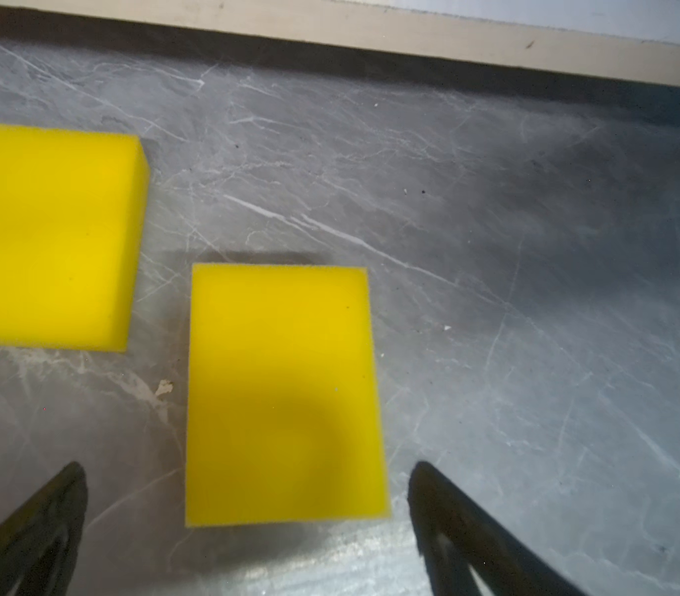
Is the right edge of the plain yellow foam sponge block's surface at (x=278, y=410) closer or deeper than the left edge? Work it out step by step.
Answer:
Normal (right, down, forward): (0.33, -0.23, -0.91)
Result: deeper
